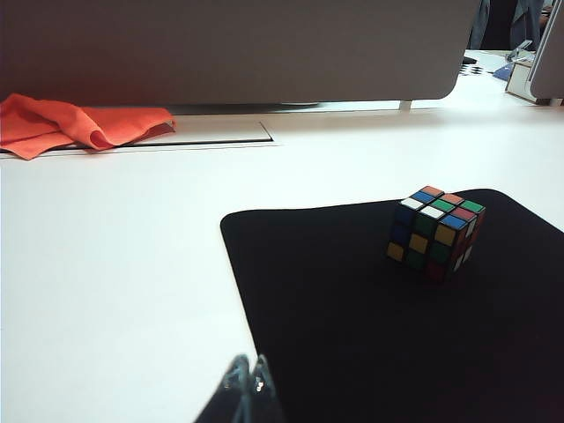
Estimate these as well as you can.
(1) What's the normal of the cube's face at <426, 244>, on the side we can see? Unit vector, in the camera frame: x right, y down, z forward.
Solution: x=-0.67, y=0.34, z=-0.66
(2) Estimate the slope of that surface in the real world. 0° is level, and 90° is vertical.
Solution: 90°
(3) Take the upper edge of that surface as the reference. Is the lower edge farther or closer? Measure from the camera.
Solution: farther
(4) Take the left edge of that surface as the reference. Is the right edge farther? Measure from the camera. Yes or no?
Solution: no
